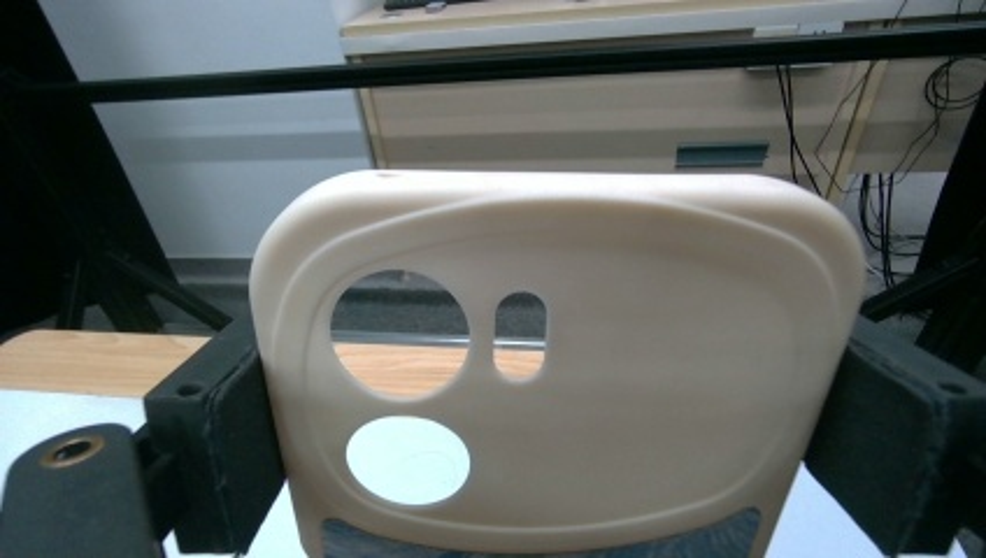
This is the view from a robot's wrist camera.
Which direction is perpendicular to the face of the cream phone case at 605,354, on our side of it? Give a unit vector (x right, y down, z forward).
(0.00, 0.37, -0.93)

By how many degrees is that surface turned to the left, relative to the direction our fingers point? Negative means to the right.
1

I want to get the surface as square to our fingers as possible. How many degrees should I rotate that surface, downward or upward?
turn it 4 degrees upward

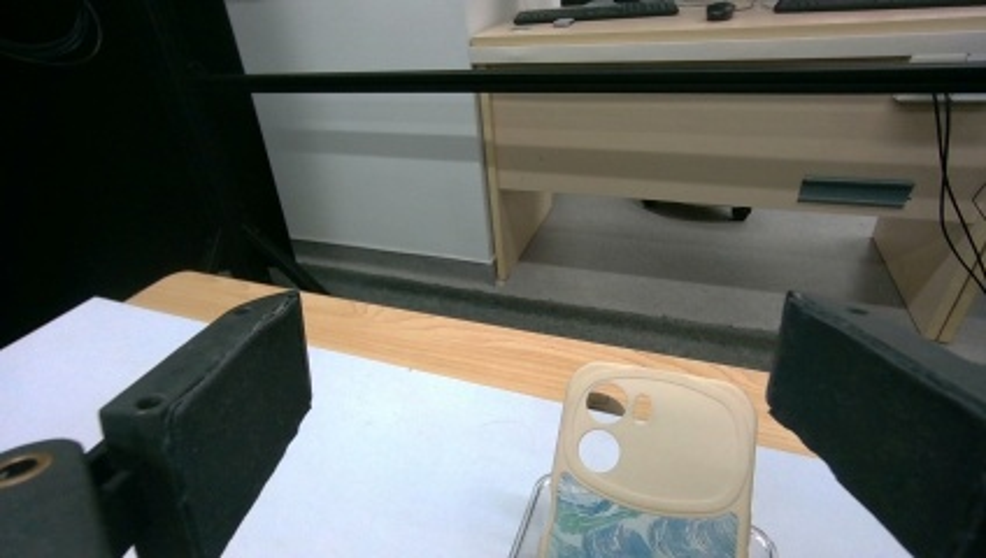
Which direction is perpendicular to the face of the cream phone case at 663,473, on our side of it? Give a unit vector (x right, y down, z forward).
(-0.30, -0.34, -0.89)

